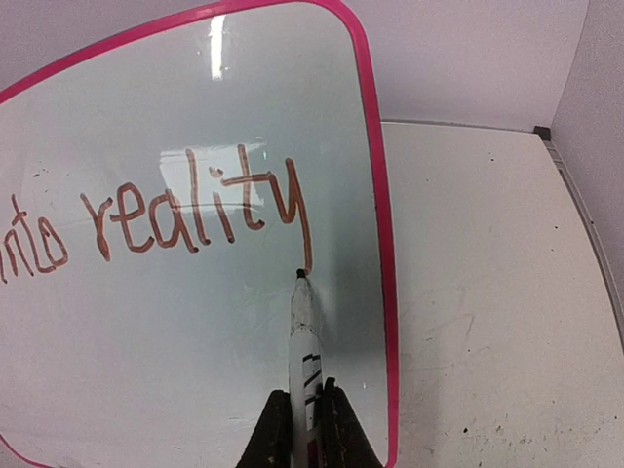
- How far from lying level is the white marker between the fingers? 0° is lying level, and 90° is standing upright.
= 28 deg
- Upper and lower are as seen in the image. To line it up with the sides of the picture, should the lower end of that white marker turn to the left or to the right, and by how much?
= turn it 1 deg left
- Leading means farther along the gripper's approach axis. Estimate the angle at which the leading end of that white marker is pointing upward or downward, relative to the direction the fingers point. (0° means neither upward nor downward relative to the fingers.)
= 3 deg down
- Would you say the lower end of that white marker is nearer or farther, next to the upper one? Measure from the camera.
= nearer
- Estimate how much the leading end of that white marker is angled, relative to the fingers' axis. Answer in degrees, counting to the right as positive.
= -1
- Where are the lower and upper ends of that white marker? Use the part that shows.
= (307, 467) and (302, 269)
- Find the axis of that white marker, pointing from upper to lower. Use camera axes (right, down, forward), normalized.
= (0.04, 0.39, -0.92)
